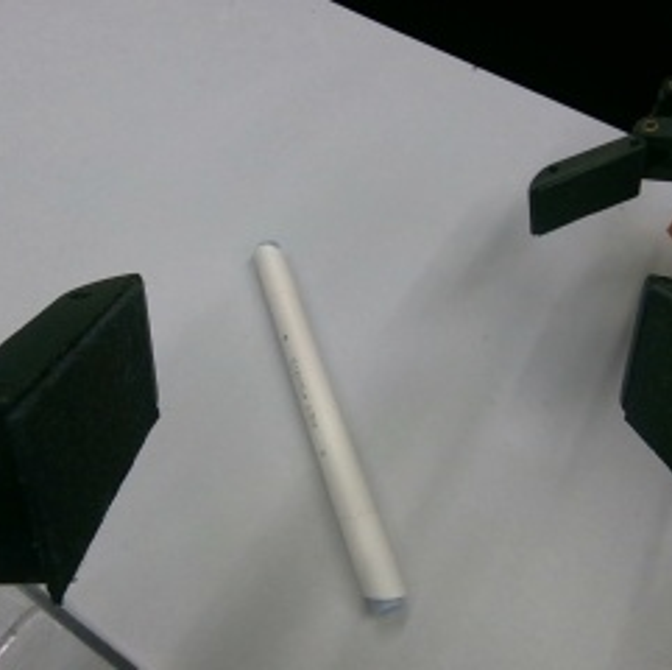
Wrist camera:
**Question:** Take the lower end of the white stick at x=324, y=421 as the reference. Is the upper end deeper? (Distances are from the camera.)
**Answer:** Yes.

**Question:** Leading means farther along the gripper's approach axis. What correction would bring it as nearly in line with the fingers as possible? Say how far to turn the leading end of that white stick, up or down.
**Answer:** Turn it 40° down.

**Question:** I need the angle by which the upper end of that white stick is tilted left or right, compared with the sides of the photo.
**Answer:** 19° left.

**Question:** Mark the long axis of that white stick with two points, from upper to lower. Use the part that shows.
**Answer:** x=264, y=244 and x=390, y=611

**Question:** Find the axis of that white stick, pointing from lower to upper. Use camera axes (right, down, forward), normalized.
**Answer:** [-0.31, -0.80, 0.51]

